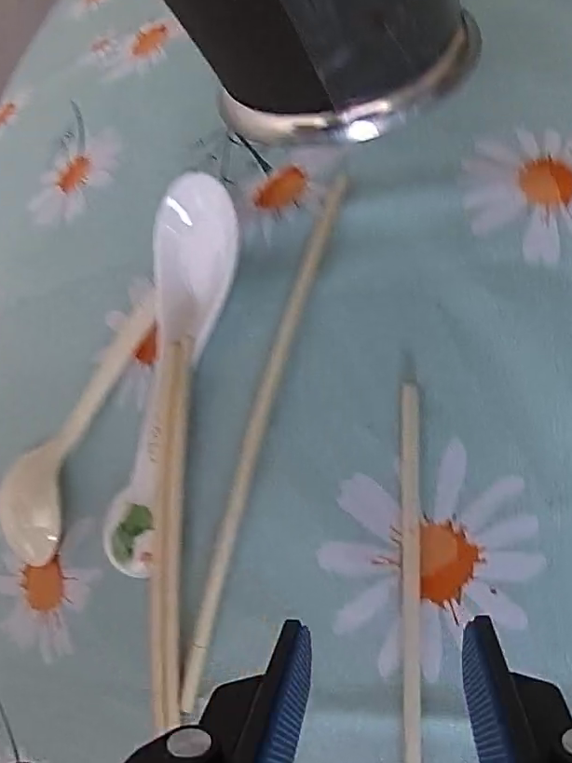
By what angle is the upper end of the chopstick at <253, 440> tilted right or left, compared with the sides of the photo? 16 degrees right.
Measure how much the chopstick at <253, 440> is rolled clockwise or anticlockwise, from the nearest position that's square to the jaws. 16 degrees clockwise.
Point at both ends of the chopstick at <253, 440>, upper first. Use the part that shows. <343, 174> and <186, 713>
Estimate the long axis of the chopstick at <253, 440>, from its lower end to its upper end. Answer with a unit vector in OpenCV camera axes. [0.28, -0.94, 0.20]
